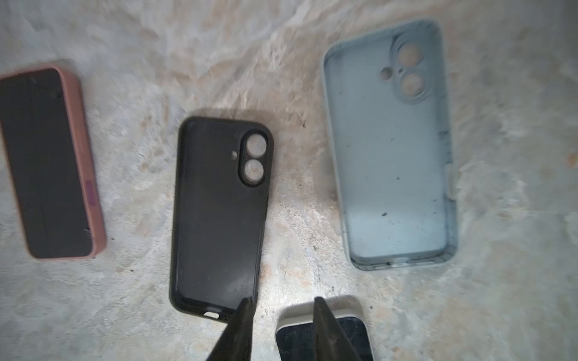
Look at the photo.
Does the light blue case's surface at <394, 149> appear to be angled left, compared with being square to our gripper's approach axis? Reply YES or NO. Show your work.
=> Normal (right, down, forward): (-0.08, 0.08, -0.99)
Fingers: (-0.06, -0.39, 0.92)
Result: YES
